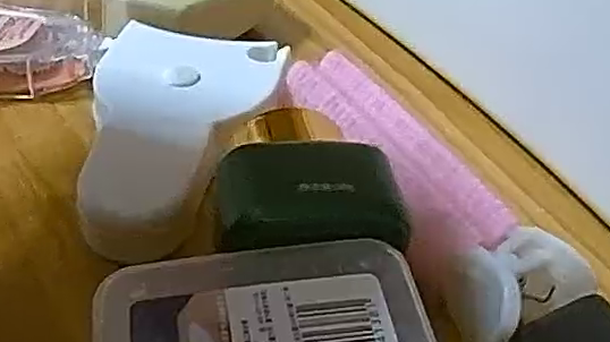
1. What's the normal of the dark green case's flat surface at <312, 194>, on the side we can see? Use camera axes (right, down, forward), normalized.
x=0.08, y=-0.77, z=-0.64
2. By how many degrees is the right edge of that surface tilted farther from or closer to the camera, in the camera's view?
farther by 8 degrees
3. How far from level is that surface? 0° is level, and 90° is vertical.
2 degrees
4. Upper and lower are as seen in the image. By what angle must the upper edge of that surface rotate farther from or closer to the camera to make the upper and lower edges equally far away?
turn it closer to the camera by 48 degrees
